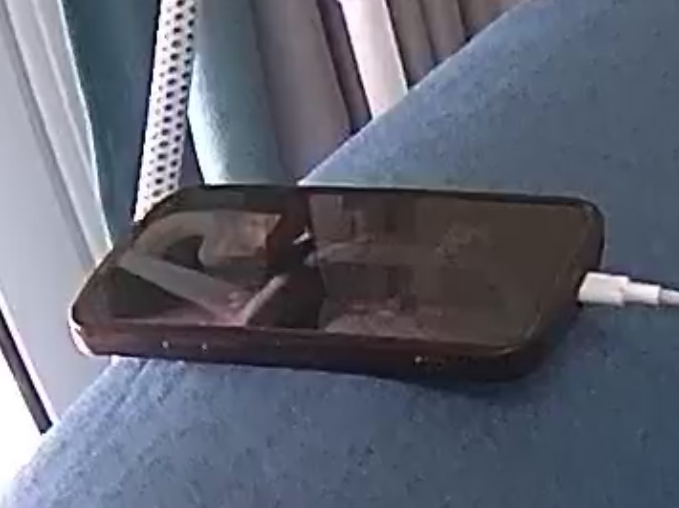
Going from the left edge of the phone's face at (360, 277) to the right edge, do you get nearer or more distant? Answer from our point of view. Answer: nearer
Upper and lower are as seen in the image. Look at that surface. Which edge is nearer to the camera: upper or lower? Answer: lower
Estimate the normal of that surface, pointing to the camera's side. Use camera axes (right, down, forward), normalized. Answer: [-0.20, -0.82, -0.53]
